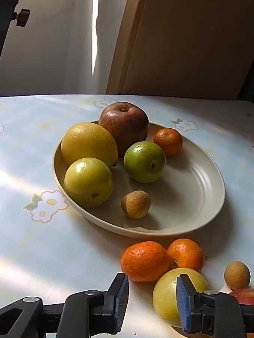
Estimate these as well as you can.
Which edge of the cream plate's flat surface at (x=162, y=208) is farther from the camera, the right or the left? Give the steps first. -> Normal (right, down, forward): x=0.21, y=-0.75, z=-0.63
Result: The right edge.
